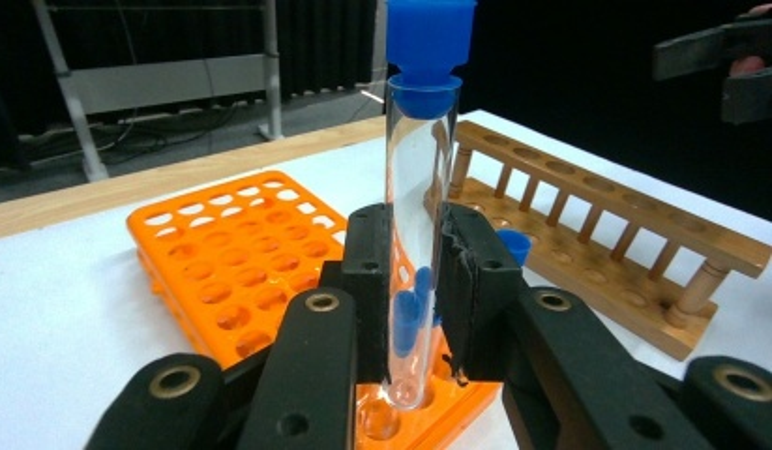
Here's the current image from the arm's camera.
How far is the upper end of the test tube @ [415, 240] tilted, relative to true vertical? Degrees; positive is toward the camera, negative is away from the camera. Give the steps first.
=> Ends: upper [422, 76]; lower [408, 408]
Axis, lower to upper (right, down, forward): [0.00, -0.86, -0.51]
Up: [0.10, -0.81, -0.57]
Result: -3
